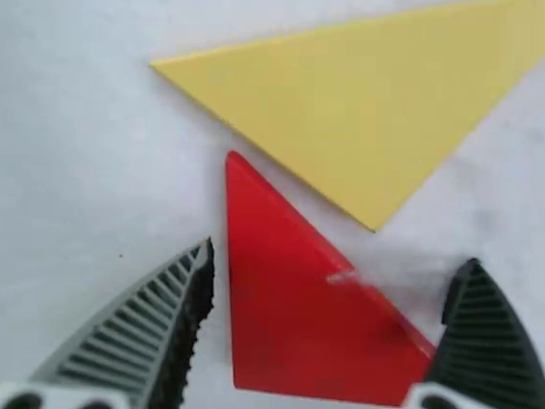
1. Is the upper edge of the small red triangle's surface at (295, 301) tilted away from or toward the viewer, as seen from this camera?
Toward the viewer.
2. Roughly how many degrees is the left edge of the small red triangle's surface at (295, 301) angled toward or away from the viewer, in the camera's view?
Away from the viewer by 2°.
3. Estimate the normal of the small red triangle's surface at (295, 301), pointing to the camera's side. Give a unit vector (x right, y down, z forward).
[-0.06, 0.41, -0.91]
